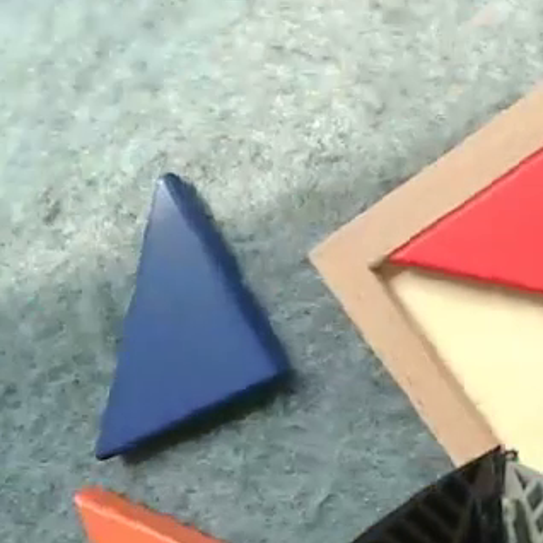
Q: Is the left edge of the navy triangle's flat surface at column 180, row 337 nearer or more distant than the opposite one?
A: more distant
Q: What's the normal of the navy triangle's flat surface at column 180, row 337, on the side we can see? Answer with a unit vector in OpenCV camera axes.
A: x=-0.36, y=0.04, z=-0.93
